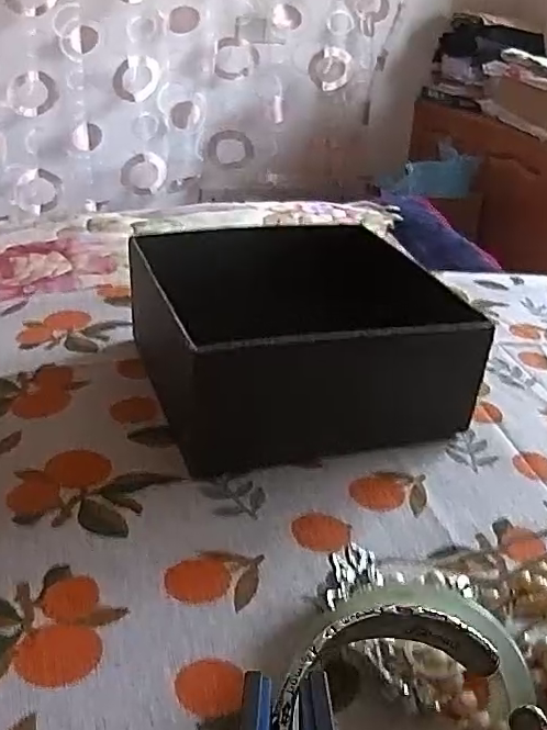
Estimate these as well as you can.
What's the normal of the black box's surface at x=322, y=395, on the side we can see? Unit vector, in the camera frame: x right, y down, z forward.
x=0.34, y=0.50, z=-0.80
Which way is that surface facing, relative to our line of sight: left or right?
right
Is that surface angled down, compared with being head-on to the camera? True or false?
true
